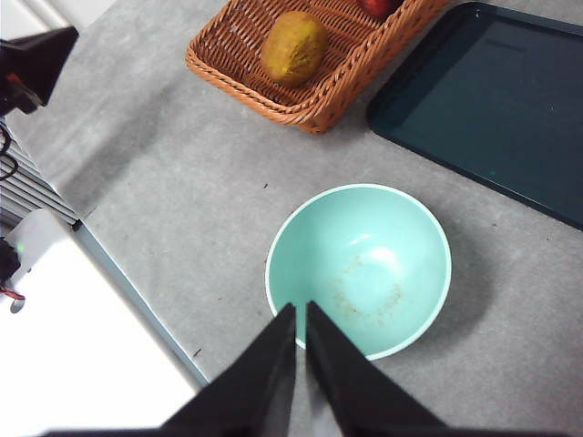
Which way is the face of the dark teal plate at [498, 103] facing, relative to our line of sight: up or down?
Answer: Up
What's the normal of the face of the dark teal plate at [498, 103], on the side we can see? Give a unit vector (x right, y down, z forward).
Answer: x=-0.36, y=-0.44, z=-0.82
